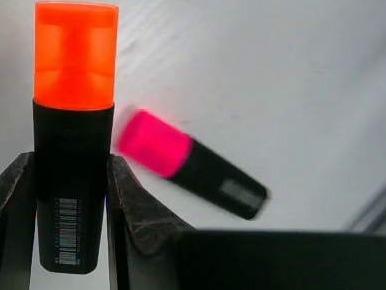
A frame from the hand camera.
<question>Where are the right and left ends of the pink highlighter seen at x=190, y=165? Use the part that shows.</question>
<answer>x=261, y=208 and x=124, y=127</answer>
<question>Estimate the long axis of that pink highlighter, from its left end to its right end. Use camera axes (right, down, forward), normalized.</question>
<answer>(0.67, 0.43, 0.61)</answer>
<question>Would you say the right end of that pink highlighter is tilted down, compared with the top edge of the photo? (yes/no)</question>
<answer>yes</answer>
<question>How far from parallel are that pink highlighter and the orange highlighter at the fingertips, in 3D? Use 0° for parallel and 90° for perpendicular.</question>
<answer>59 degrees</answer>
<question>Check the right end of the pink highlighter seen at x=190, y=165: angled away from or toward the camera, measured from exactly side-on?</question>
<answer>away</answer>
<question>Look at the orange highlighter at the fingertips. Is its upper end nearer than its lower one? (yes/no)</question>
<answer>yes</answer>
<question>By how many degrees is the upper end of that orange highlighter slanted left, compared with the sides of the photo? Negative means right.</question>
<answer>-3</answer>
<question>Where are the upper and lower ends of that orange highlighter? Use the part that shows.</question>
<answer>x=81, y=3 and x=66, y=272</answer>
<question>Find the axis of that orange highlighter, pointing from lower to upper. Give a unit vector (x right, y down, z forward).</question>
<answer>(0.16, -0.91, -0.39)</answer>
